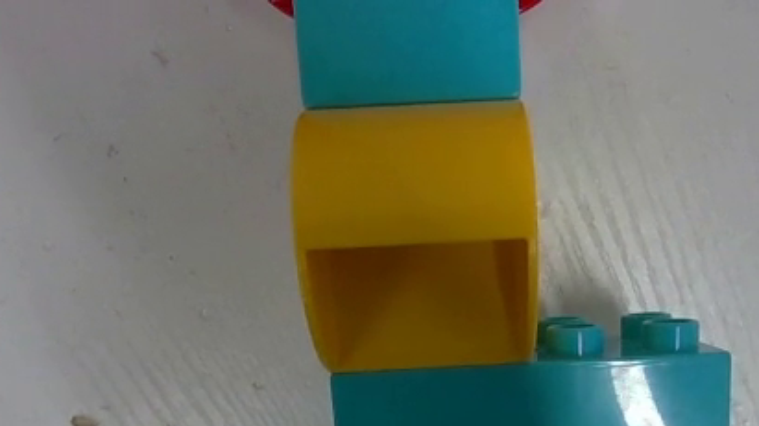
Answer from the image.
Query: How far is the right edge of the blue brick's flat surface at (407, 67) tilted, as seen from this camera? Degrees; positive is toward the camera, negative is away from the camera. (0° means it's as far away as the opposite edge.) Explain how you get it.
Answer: Normal (right, down, forward): [-0.06, -0.07, -1.00]
Result: 1
